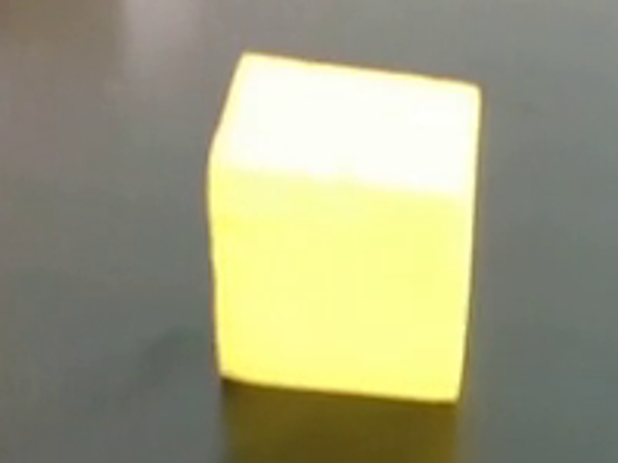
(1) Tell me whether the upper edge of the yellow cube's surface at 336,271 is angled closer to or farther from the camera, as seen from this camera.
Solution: Closer
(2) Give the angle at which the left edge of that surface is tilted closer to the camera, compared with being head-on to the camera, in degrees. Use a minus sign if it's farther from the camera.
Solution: -4
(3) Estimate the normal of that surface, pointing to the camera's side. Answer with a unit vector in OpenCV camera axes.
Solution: x=-0.08, y=0.49, z=-0.87
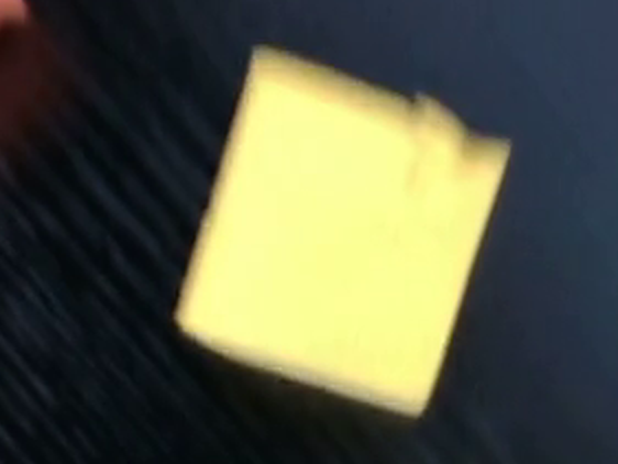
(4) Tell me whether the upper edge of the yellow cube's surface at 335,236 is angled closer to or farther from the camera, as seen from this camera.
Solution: Farther
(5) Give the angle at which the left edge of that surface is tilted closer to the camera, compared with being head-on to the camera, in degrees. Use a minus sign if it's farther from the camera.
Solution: -2
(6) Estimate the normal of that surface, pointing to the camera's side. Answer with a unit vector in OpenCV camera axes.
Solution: x=-0.05, y=-0.16, z=-0.99
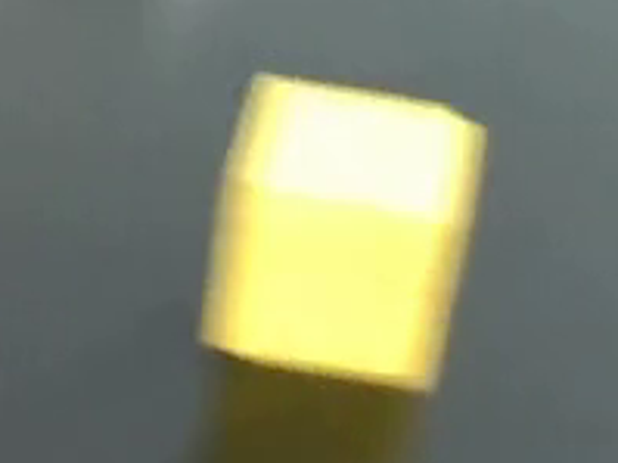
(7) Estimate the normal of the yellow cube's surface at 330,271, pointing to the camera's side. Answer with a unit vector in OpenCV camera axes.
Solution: x=-0.08, y=0.56, z=-0.83
